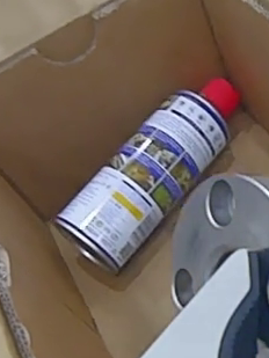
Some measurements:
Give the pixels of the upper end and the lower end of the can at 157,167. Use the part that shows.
231,83 and 82,253
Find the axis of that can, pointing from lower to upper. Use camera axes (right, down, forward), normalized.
x=0.63, y=-0.73, z=0.28
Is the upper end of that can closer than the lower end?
no
